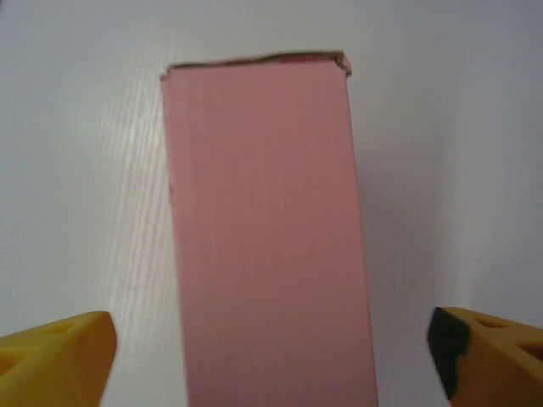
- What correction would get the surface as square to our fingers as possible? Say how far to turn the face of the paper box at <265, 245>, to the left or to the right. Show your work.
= Normal (right, down, forward): (-0.03, -0.03, -1.00)
Fingers: (0.01, -0.44, 0.90)
Result: Turn it 1° to the right.
